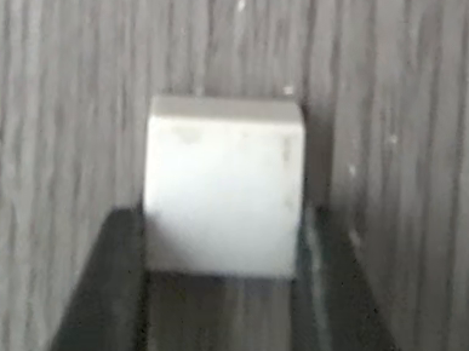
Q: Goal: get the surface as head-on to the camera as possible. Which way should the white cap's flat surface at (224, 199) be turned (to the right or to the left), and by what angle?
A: turn it to the right by 2 degrees
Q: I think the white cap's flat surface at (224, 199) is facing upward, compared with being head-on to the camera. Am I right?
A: no
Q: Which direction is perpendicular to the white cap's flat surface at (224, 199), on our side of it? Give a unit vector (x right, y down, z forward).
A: [-0.03, 0.38, -0.93]
